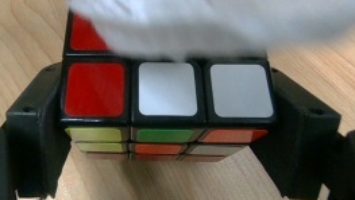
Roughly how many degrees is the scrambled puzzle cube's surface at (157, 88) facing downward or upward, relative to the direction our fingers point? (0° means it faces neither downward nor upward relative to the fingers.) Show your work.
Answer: Normal (right, down, forward): [0.14, -0.29, -0.95]
Fingers: [-0.16, -0.40, 0.90]
Result: Upward by 41 degrees.
